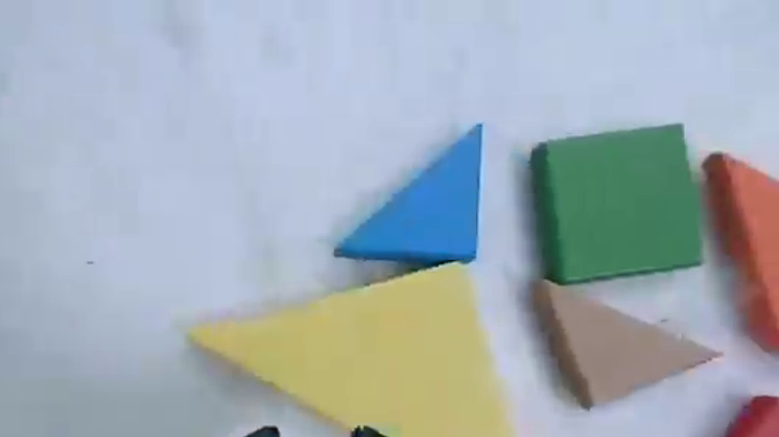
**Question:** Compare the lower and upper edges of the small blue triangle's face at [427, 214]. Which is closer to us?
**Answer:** lower

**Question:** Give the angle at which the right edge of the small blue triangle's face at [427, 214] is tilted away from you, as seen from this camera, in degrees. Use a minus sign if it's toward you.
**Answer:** 10

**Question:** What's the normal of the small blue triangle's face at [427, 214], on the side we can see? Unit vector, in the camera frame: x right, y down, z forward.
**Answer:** [0.11, -0.28, -0.95]

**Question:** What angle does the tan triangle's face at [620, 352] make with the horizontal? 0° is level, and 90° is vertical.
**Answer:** 2 deg

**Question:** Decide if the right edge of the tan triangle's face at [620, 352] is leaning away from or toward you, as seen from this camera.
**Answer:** away

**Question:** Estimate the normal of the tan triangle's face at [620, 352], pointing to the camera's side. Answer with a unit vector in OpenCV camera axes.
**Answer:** [0.13, -0.24, -0.96]

